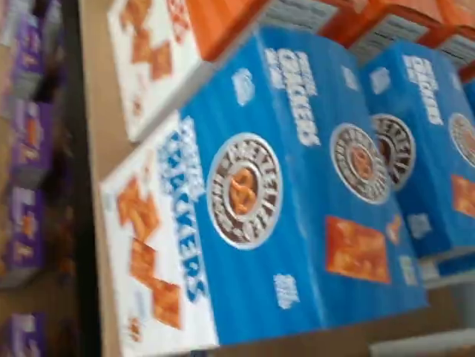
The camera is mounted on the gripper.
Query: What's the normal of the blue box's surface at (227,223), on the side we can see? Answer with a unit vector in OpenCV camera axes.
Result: x=-0.79, y=-0.05, z=-0.61
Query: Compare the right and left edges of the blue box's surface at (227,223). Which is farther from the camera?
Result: the left edge
